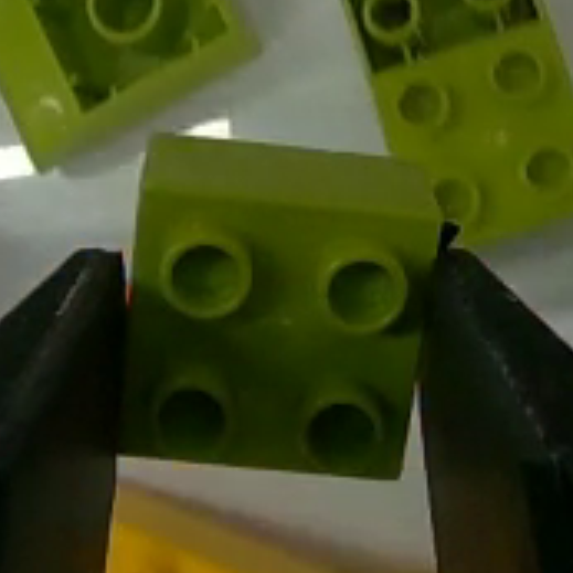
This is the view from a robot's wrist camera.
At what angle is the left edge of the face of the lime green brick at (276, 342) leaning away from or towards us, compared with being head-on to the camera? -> towards by 3 degrees
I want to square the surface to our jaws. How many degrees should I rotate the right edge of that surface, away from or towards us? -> turn it towards us by 3 degrees
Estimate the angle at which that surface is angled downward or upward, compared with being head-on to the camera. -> down by 27 degrees
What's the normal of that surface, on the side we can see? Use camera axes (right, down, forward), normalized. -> [0.05, 0.41, -0.91]
